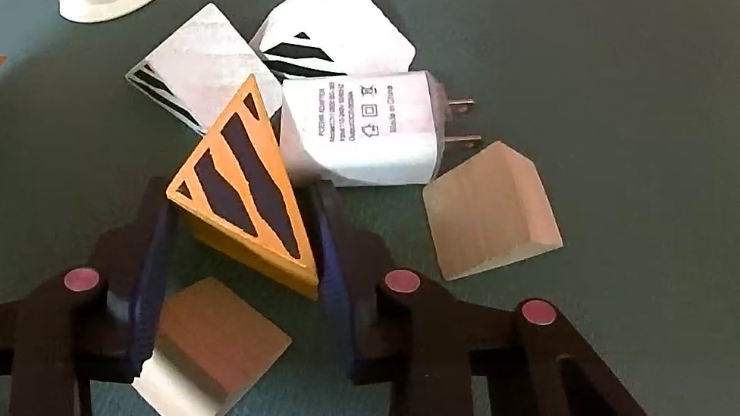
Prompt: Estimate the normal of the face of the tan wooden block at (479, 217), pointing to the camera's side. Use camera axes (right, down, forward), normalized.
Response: x=-0.62, y=-0.11, z=-0.78

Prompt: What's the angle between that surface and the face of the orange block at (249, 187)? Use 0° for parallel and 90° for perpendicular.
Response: 61°

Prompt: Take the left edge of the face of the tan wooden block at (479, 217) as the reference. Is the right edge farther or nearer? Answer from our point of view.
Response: nearer

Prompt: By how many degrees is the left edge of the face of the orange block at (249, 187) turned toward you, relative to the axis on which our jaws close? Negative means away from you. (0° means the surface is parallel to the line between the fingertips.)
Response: 7

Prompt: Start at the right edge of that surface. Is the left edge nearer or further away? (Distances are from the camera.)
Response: nearer

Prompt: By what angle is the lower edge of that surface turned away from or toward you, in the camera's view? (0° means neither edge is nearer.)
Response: 26° toward

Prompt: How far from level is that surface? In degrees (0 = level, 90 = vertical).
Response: 17°

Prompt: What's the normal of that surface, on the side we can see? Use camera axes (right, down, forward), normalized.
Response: x=0.35, y=-0.40, z=-0.85

